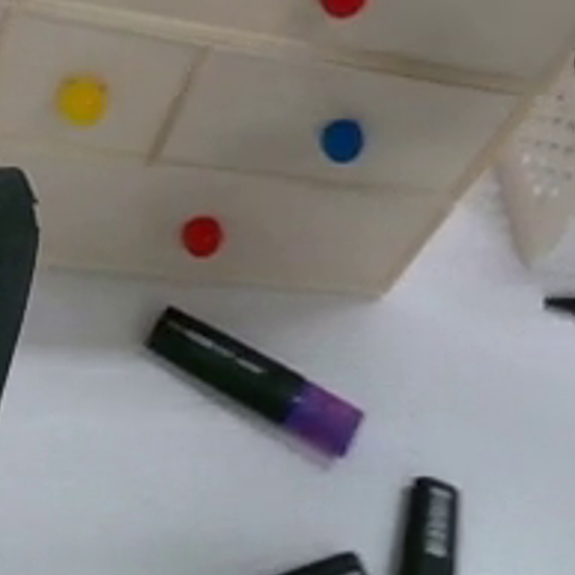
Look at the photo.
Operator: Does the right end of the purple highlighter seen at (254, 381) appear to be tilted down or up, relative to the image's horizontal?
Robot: down
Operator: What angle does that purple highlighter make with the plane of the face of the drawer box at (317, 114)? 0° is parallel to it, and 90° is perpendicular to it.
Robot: 32°
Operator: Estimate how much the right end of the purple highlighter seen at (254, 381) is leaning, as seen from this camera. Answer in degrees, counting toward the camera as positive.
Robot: -2
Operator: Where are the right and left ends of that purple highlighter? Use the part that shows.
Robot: (355, 437) and (154, 324)
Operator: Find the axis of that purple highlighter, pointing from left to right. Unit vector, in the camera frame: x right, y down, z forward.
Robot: (0.87, 0.49, 0.03)
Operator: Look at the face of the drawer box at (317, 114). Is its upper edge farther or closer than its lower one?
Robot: closer
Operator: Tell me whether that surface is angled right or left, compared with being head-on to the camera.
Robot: right
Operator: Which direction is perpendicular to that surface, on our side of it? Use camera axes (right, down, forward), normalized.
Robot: (0.14, 0.85, -0.51)
